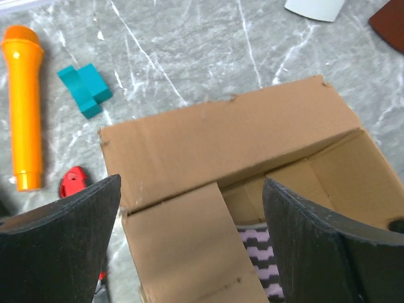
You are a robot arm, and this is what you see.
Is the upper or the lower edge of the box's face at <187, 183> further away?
The upper edge.
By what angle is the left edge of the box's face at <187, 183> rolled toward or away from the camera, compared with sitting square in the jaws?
7 degrees toward the camera.
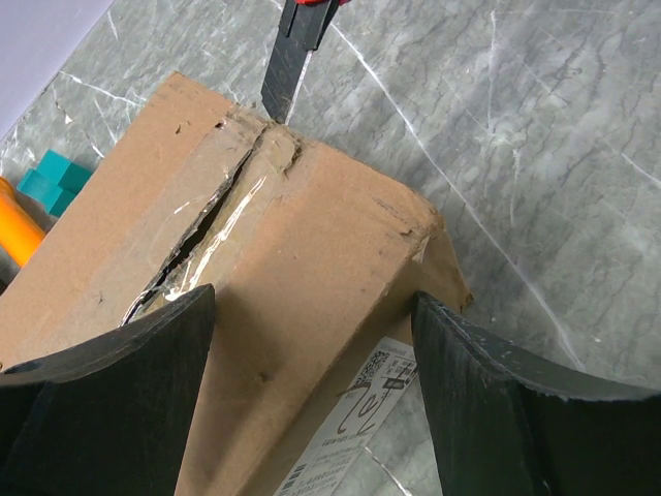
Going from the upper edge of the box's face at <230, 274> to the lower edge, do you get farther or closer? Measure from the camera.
Closer.
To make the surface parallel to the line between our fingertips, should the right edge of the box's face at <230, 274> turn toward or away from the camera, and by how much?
Turn it 22 degrees away from the camera.
